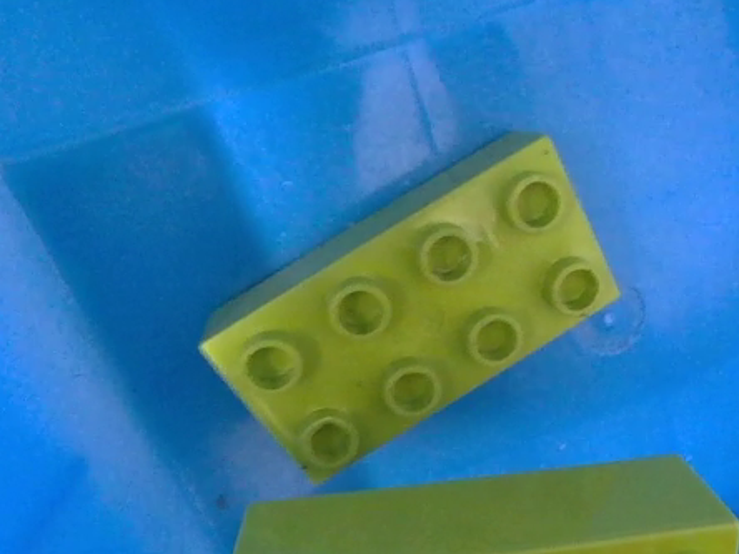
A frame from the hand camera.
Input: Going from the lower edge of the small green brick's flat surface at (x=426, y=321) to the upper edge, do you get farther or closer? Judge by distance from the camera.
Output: Closer
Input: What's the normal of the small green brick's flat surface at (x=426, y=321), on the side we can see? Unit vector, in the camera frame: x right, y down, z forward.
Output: x=0.08, y=0.18, z=-0.98
